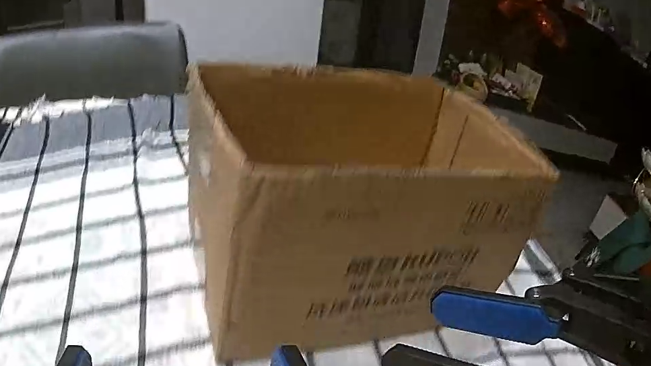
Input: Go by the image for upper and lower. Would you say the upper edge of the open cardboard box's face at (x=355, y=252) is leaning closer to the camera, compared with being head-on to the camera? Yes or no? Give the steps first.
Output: Normal (right, down, forward): x=0.36, y=0.57, z=-0.74
Result: Yes.
